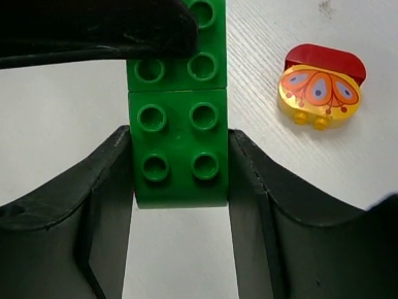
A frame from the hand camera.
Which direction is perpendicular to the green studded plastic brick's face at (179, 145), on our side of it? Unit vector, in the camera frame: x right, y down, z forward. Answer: x=0.02, y=0.32, z=-0.95
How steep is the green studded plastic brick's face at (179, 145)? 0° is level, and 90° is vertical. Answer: 31°
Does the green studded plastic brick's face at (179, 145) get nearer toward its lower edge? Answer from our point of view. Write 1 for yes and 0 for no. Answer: 0
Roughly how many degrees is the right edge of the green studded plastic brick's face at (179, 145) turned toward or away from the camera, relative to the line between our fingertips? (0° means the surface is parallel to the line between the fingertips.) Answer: toward the camera by 1°
